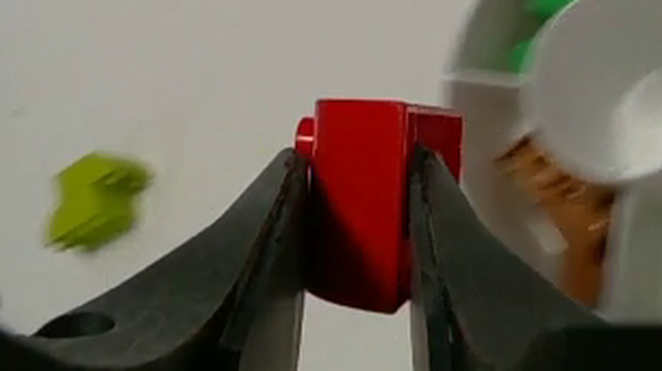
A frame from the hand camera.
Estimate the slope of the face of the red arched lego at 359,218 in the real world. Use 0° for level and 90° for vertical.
10°.
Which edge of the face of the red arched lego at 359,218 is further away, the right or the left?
Left.
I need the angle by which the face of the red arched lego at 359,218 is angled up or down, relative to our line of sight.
6° up.
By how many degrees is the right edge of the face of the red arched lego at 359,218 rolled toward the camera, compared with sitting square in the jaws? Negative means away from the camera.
21
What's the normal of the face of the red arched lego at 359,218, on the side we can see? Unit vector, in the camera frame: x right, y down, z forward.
[-0.42, -0.13, -0.90]
